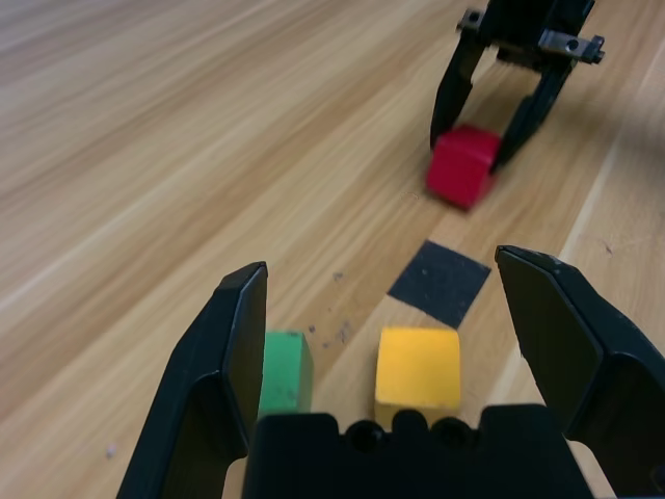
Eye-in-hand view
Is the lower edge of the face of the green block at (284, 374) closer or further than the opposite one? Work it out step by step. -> Normal (right, down, forward): (-0.05, -0.64, -0.77)
Result: Closer
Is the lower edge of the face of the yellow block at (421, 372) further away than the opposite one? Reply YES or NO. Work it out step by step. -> Normal (right, down, forward): (-0.05, -0.65, -0.76)
Result: NO
